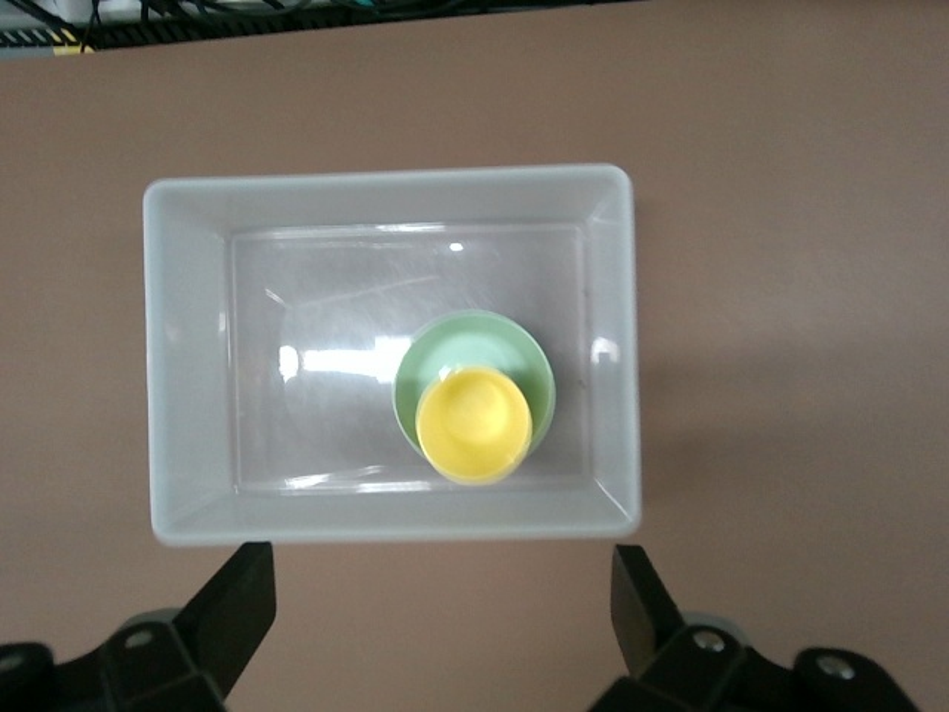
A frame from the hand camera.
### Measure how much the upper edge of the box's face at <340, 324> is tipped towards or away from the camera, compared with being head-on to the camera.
away by 3 deg

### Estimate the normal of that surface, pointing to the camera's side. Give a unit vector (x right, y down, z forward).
(-0.01, -0.01, -1.00)

